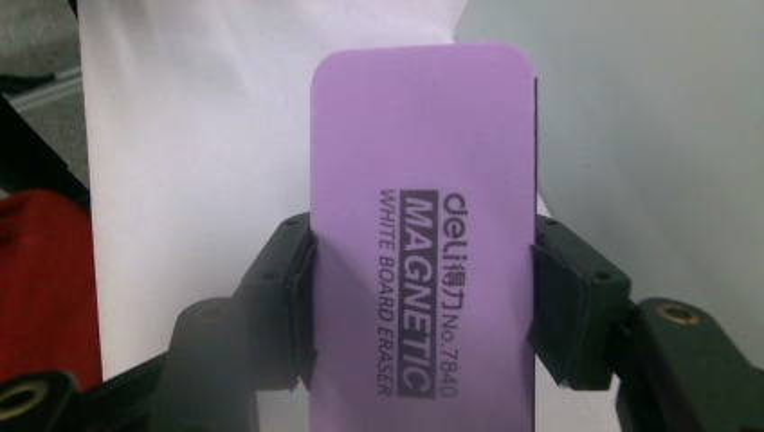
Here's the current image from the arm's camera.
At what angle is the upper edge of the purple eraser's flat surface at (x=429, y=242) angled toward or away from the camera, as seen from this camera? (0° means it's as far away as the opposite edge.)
0 degrees
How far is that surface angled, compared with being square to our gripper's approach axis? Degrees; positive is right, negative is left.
-8
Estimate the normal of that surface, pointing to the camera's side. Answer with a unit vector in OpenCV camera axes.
[-0.12, -0.06, -0.99]
